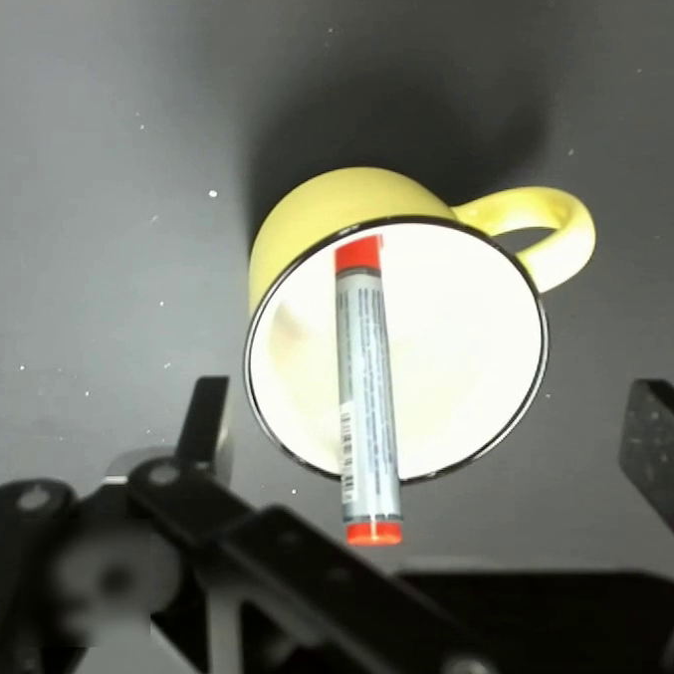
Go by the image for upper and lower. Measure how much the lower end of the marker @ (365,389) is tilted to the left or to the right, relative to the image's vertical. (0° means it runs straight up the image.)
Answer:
to the right by 2°
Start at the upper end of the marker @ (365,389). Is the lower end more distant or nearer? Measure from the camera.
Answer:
nearer
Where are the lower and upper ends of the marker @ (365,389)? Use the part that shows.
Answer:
(371,545) and (359,238)
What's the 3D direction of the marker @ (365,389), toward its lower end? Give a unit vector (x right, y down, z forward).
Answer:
(0.02, 0.94, -0.34)
